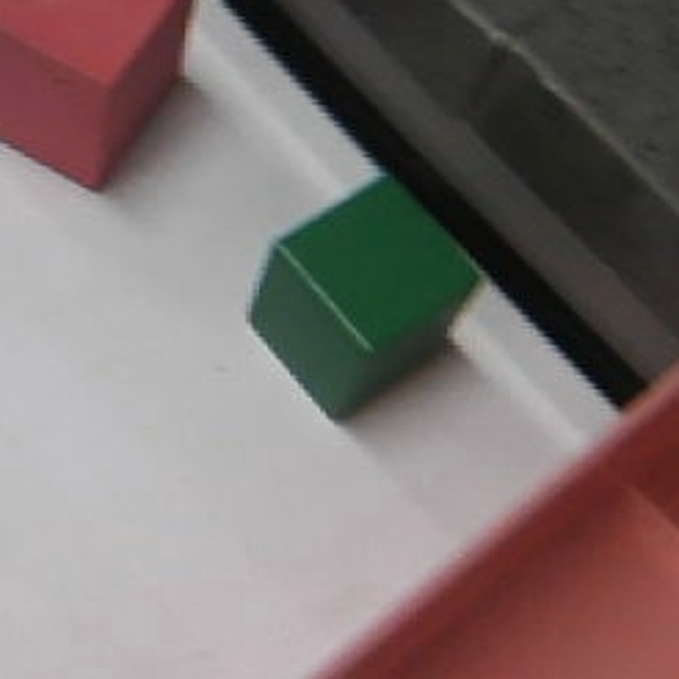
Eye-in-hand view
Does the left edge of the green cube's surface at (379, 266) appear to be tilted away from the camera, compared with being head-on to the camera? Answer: no
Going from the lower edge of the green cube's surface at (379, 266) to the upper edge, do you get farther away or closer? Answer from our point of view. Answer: farther away
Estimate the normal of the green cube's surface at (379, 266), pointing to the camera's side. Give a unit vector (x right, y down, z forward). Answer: (0.26, -0.48, -0.84)
